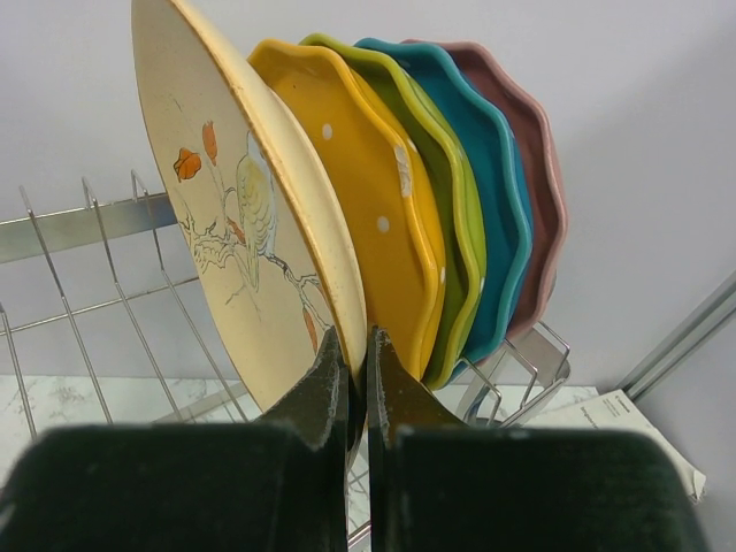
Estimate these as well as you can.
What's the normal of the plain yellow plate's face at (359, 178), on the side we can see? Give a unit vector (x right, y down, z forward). x=-0.74, y=0.18, z=-0.65
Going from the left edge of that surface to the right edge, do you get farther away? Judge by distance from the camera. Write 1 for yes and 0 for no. 0
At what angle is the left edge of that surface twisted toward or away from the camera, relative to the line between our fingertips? away by 48 deg
